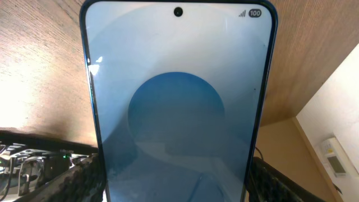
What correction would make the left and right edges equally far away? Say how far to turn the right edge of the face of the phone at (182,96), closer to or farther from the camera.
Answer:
0 deg.
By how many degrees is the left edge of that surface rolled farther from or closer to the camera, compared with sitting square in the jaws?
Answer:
0 deg.
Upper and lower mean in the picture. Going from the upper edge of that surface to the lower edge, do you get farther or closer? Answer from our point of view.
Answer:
Farther.
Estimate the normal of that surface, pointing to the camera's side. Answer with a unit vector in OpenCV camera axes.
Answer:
(-0.01, 0.37, -0.93)
